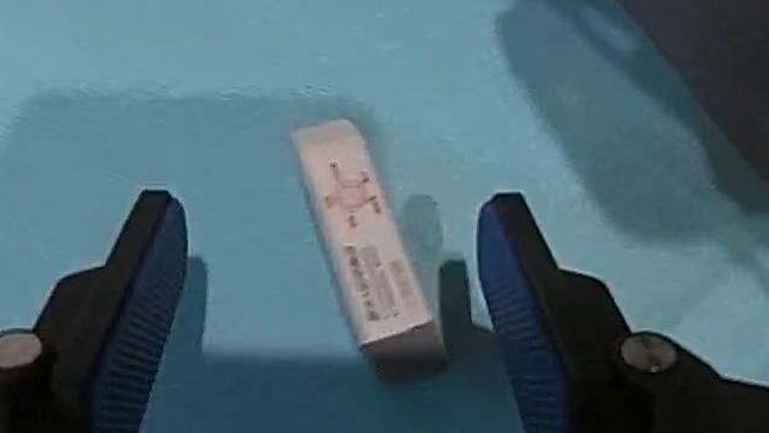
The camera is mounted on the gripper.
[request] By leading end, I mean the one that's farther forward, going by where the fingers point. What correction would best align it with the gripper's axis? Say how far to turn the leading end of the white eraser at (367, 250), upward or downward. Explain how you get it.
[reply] Ends: upper (322, 120); lower (413, 378)
Axis, lower to upper (right, down, forward): [-0.33, -0.89, 0.30]
Fingers: [-0.06, -0.50, 0.86]
Result: Turn it downward by 40°.
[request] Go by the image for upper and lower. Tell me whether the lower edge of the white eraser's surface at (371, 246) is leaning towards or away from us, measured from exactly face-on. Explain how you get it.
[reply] Normal (right, down, forward): [0.07, -0.37, -0.93]
Result: Towards us.
